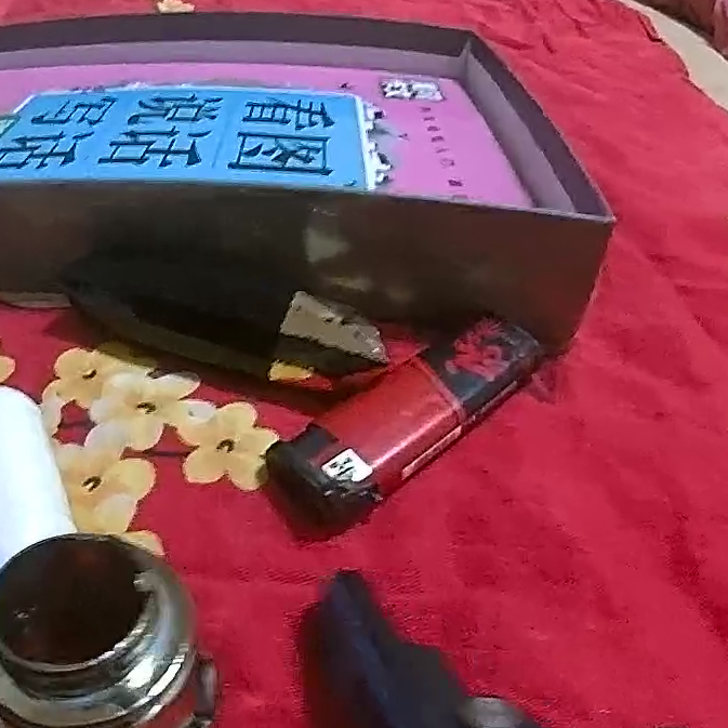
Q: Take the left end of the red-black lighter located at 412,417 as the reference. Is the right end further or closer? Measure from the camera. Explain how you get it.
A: Ends: right 530,328; left 290,502
Axis, left to right (right, down, forward): x=0.69, y=-0.42, z=0.58
Result: Further.
